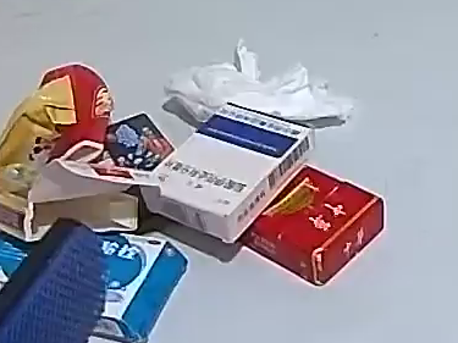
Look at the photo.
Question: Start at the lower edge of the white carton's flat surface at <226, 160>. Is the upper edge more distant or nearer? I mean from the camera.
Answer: more distant

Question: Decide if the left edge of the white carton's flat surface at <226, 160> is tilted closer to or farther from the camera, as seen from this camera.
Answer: farther

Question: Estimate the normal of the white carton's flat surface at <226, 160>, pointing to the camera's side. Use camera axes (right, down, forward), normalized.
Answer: [-0.16, -0.76, -0.63]

